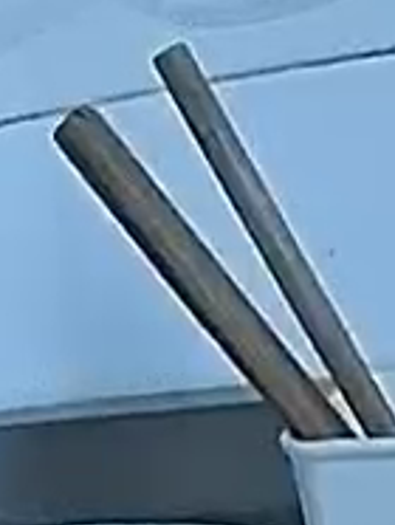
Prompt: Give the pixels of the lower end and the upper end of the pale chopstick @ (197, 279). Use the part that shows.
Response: (330, 443) and (65, 114)

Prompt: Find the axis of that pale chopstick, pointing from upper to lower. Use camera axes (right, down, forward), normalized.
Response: (0.62, 0.77, 0.14)

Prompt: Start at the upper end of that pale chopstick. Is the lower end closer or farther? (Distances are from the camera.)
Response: Farther.

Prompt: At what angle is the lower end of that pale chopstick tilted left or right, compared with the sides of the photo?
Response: Right by 39°.

